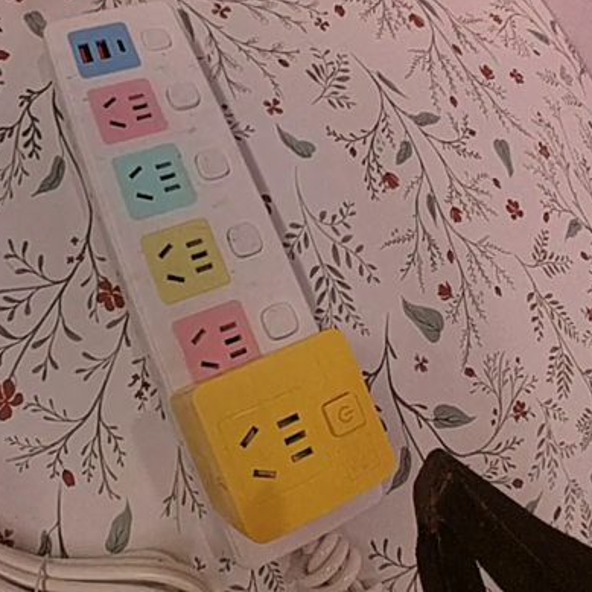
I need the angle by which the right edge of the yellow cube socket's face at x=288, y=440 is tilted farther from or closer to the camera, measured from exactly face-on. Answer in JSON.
{"direction": "farther", "degrees": 19}
